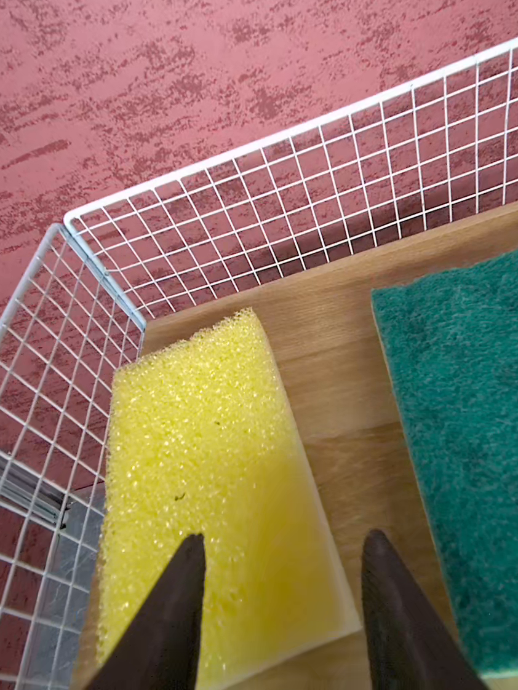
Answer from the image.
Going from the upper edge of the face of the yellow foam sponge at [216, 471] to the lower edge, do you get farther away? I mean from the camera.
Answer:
no
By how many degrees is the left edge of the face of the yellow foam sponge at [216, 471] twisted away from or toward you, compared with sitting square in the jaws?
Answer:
17 degrees away
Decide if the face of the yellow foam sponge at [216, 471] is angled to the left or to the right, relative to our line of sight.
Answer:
left
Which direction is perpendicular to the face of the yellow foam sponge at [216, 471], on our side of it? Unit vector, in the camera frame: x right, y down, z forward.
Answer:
(-0.33, -0.62, -0.71)
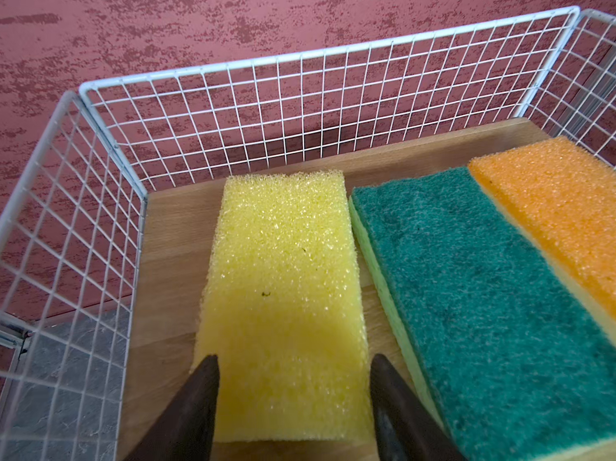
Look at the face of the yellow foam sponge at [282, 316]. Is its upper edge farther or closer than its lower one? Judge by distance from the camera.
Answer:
farther
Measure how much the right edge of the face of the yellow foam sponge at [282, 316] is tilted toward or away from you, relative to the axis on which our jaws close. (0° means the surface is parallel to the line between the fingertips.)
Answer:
0 degrees
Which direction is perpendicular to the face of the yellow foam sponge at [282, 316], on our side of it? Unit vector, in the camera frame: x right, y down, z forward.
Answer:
(0.04, -0.58, -0.81)
